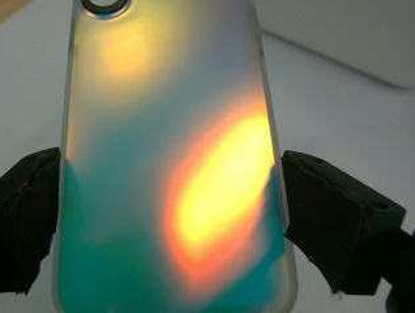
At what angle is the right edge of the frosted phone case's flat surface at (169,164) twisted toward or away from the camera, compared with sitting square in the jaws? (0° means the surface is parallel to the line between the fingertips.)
Toward by 2 degrees.
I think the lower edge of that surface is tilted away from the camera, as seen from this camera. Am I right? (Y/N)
N
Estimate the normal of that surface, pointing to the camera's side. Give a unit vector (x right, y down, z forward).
[0.19, -0.23, -0.96]
